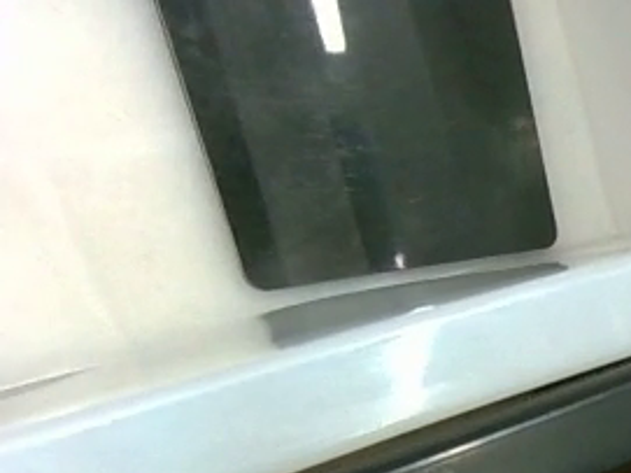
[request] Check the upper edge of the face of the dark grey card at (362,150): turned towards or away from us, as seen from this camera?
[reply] Away
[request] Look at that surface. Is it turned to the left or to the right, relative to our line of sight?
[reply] Right
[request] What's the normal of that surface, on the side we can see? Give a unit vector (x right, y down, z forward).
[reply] (0.21, -0.14, -0.97)
